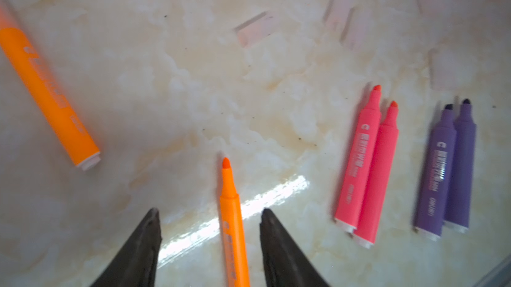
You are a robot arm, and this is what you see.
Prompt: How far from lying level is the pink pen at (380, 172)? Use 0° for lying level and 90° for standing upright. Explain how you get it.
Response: Ends: lower (364, 247); upper (395, 101)
Axis, upper to lower (right, down, forward): x=-0.37, y=0.91, z=-0.18
Up: x=0.41, y=0.05, z=-0.91
Result: 3 deg.

